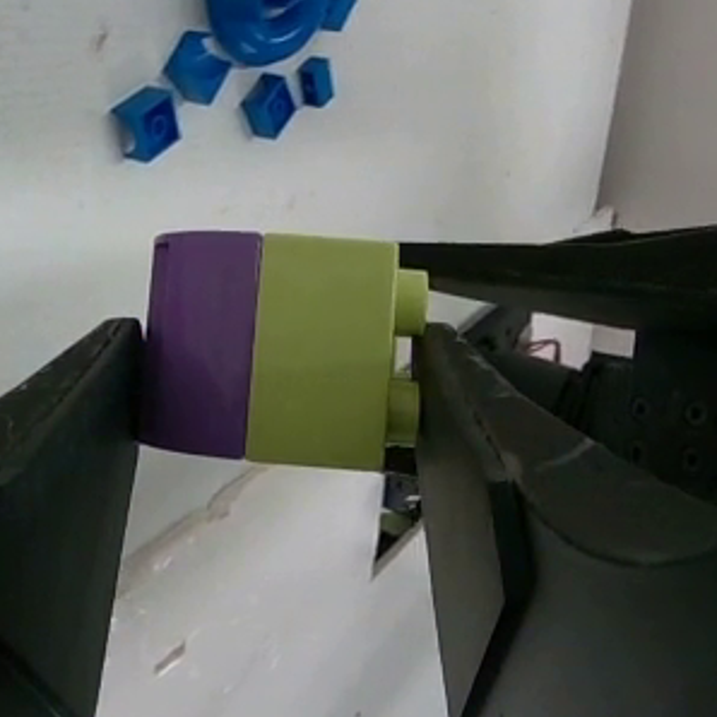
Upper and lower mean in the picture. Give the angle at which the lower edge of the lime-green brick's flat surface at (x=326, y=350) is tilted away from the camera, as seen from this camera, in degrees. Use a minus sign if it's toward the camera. 1
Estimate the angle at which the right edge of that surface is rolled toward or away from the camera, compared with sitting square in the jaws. 0°
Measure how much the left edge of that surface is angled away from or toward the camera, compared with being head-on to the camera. 0°
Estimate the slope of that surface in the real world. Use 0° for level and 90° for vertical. 63°
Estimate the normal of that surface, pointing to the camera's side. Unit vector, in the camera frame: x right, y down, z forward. [0.03, 0.03, -1.00]
